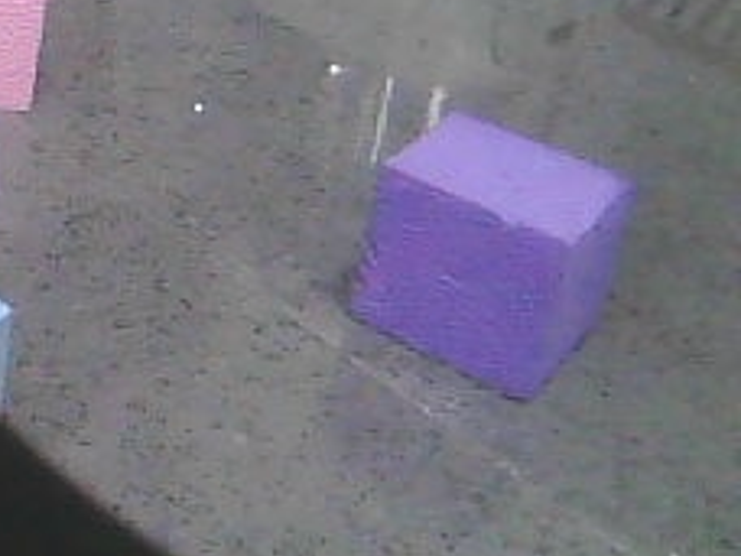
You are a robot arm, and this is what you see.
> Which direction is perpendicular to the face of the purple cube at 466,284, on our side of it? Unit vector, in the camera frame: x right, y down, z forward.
x=-0.42, y=0.40, z=-0.82
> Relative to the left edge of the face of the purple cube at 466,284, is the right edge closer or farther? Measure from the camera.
Closer.
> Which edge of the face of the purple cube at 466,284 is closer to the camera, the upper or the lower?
Upper.
